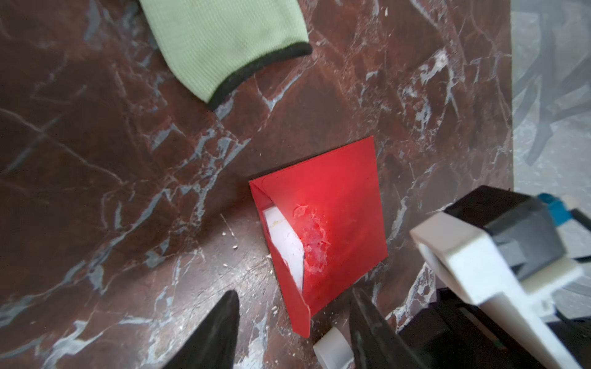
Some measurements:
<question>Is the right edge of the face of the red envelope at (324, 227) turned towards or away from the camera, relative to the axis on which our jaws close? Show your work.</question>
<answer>Normal (right, down, forward): (0.52, 0.09, -0.85)
Line between the fingertips: (1.00, 0.00, 0.01)
Result: away from the camera</answer>
